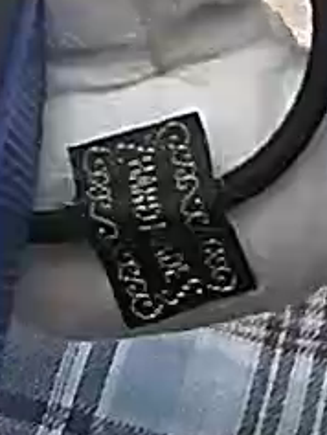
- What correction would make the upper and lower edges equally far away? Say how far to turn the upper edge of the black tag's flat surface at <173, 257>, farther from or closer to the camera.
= Turn it 38 deg farther from the camera.
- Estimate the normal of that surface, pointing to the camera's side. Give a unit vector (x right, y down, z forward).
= [0.02, 0.59, -0.81]
